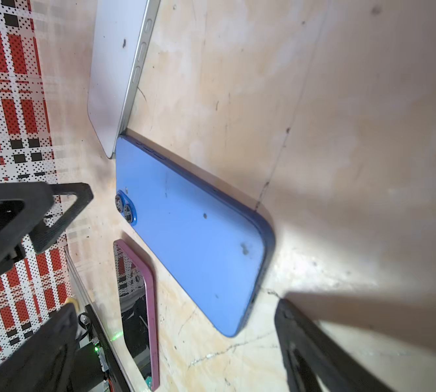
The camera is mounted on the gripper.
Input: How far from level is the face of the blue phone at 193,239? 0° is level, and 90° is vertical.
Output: 1°
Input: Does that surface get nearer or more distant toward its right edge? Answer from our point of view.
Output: nearer
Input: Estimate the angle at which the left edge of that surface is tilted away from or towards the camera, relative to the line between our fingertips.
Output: 52° away
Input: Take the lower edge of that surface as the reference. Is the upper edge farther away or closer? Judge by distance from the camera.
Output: closer
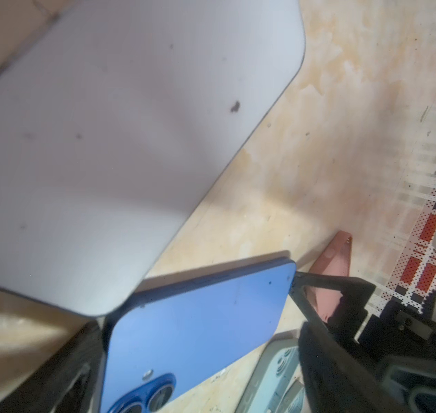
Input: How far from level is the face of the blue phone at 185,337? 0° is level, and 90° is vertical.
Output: 1°
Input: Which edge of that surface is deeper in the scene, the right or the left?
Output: right
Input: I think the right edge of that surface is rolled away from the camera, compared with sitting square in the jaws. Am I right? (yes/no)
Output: yes
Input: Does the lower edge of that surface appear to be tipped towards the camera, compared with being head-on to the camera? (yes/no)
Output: no
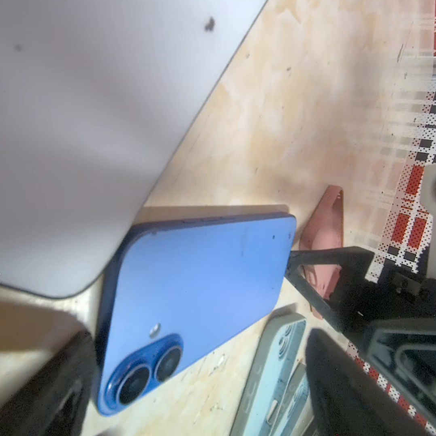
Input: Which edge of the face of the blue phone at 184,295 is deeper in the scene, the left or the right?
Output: right
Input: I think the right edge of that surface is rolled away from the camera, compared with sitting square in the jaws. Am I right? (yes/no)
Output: yes
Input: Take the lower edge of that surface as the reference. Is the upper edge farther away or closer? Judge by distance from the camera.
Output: closer
